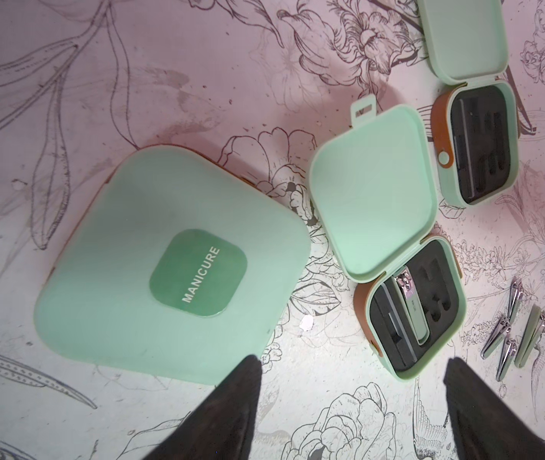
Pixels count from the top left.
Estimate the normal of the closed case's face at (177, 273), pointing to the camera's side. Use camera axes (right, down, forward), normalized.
[0.20, 0.12, -0.97]
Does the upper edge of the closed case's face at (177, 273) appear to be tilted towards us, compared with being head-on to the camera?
yes
